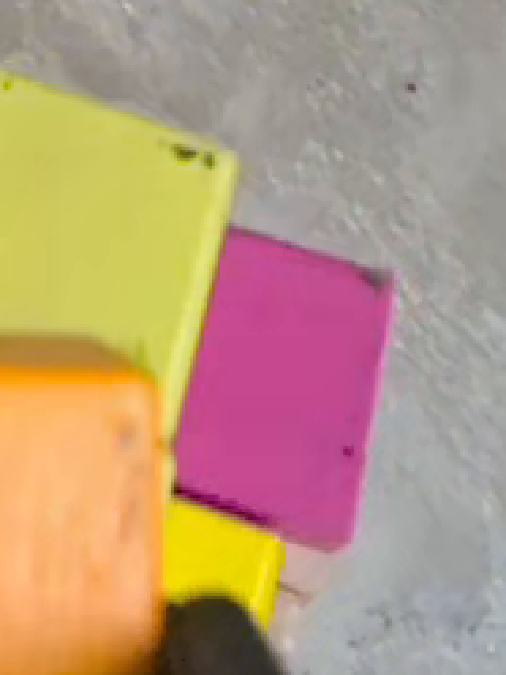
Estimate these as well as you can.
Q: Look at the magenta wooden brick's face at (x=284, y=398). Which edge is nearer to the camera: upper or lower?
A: lower
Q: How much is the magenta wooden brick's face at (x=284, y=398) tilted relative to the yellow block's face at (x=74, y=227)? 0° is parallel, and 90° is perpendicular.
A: 2 degrees
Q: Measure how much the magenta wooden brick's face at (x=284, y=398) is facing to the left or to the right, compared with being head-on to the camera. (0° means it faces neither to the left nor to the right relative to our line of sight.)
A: right by 9 degrees
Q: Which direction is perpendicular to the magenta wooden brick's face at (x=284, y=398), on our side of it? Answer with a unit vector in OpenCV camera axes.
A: x=0.14, y=-0.19, z=-0.97
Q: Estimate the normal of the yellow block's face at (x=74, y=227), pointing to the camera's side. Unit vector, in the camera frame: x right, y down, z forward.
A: x=0.10, y=-0.21, z=-0.97
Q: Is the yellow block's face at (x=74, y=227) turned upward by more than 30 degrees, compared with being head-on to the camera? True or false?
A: false
